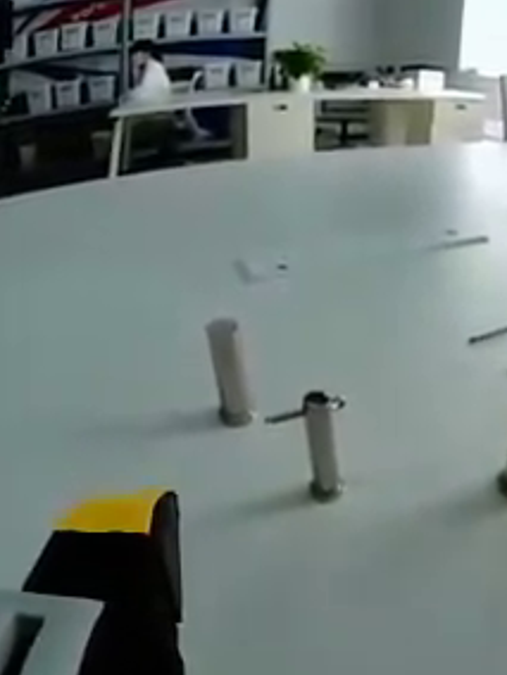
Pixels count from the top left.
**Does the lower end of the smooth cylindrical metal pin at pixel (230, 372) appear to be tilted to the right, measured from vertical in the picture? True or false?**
True.

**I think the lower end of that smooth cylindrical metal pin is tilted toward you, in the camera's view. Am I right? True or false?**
False.

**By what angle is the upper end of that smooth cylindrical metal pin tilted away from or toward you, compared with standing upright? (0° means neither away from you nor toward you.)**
Away from me by 2°.

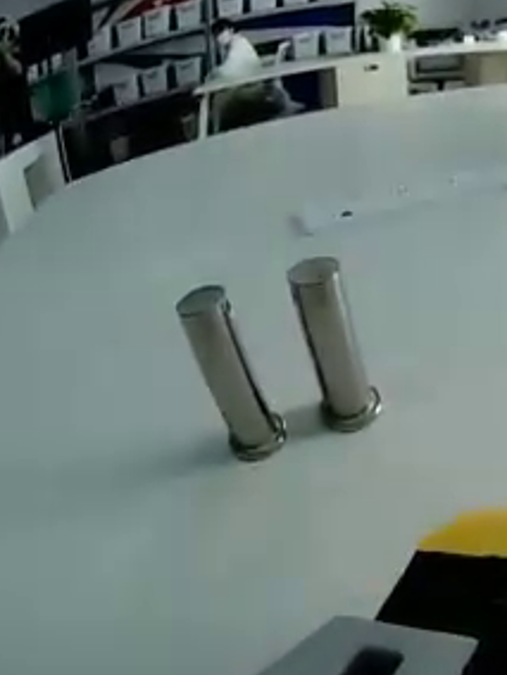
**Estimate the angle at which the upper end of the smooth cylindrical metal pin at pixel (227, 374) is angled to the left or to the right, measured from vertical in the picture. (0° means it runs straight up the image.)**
To the left by 23°.

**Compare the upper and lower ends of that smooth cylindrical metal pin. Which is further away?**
The lower end.

